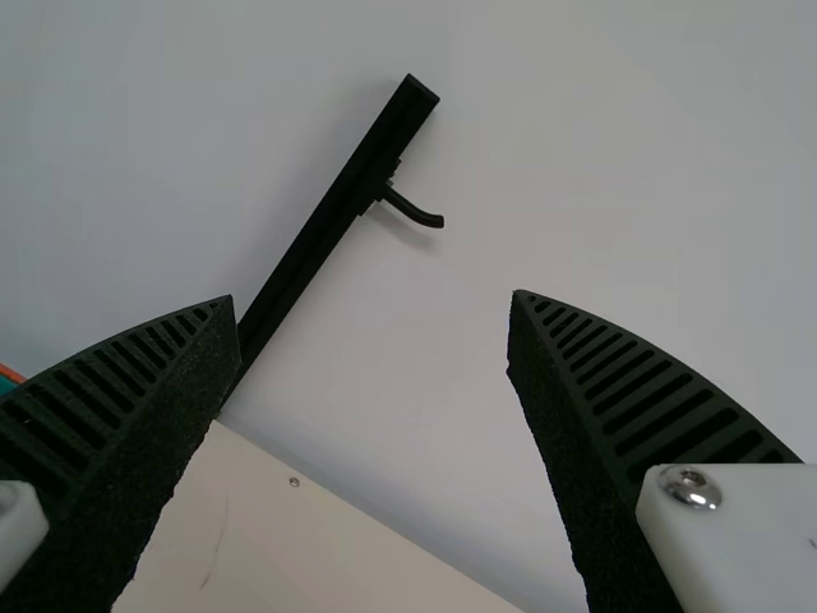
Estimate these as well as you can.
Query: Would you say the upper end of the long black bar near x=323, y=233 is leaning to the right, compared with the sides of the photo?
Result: Yes
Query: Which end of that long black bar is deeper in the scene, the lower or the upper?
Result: Lower
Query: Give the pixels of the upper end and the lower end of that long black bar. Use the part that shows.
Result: x=426, y=87 and x=221, y=378
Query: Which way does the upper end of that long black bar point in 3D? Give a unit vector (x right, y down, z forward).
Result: (0.60, -0.73, -0.33)
